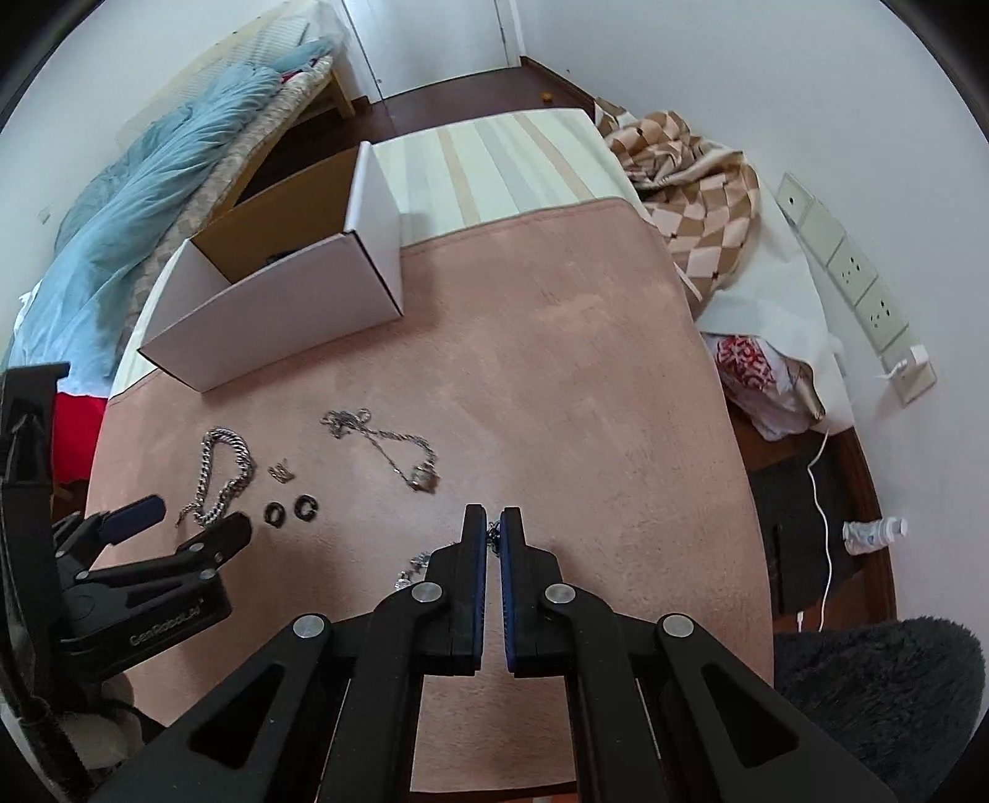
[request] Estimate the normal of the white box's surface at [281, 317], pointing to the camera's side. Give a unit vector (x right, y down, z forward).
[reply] [0.19, 0.87, -0.45]
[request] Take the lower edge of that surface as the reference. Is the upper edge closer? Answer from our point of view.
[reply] yes
